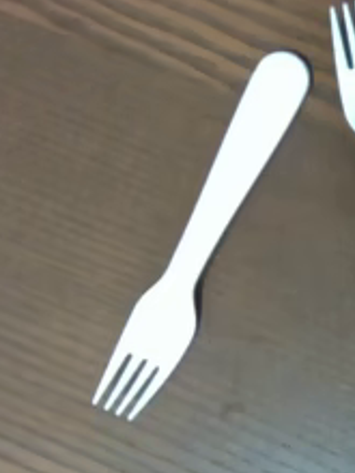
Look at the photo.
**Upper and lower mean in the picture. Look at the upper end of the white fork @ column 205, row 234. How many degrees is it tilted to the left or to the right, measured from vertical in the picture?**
to the right by 26 degrees

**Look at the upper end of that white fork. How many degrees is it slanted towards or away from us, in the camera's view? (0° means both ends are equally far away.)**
away from us by 2 degrees

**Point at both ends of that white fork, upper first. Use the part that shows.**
column 293, row 54 and column 117, row 414

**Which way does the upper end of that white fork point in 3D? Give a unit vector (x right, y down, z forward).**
(0.44, -0.90, 0.01)

